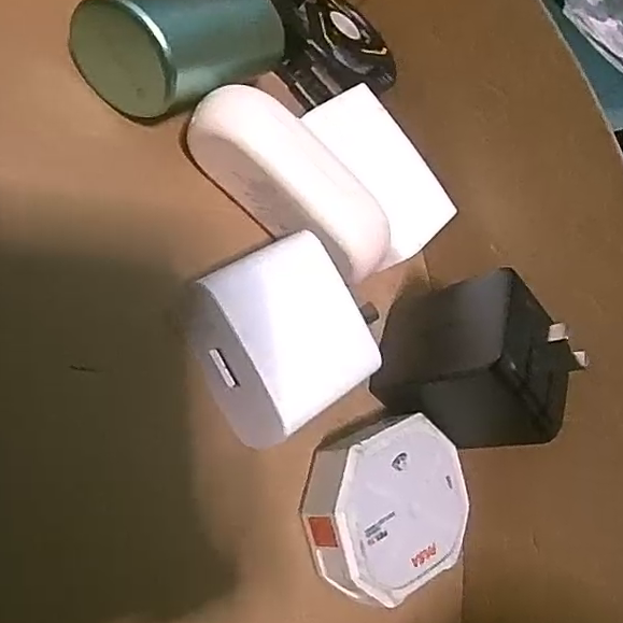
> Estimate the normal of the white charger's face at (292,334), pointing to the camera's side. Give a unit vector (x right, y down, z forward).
x=0.61, y=-0.30, z=-0.73
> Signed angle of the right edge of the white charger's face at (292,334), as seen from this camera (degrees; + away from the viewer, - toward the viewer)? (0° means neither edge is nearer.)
38
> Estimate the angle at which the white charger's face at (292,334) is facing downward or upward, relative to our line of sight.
Upward by 19 degrees.
